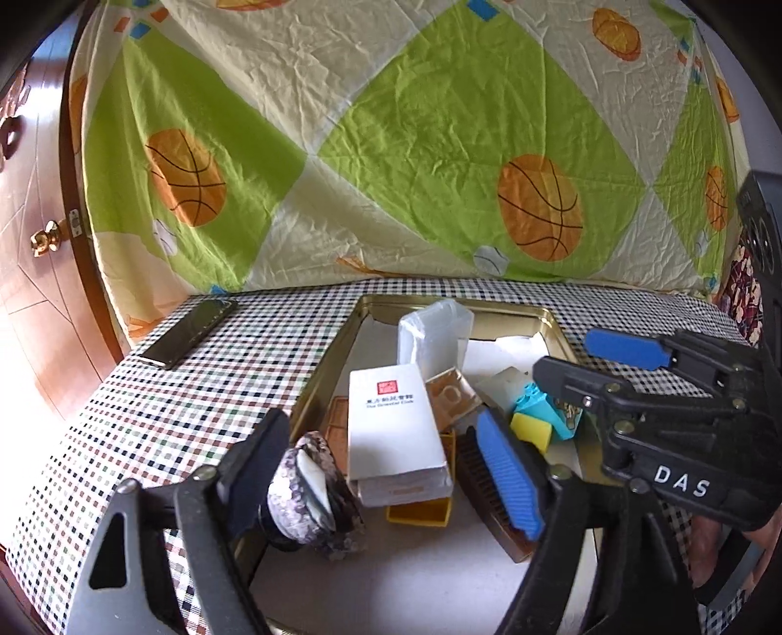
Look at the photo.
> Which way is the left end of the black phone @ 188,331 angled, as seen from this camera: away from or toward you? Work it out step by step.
Ends: left 147,369; right 232,295
Axis, right to left (right, down, forward): [-0.22, 0.50, -0.84]
Result: toward me
